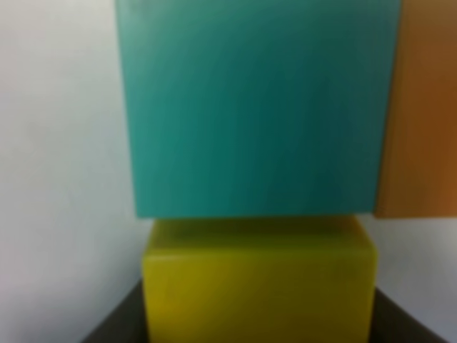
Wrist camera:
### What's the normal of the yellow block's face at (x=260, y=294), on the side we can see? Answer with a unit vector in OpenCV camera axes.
x=0.02, y=0.36, z=-0.93

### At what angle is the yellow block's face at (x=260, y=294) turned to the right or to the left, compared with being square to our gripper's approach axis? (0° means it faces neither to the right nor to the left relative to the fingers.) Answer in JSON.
{"direction": "right", "degrees": 1}

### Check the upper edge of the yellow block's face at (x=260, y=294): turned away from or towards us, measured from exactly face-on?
Towards.

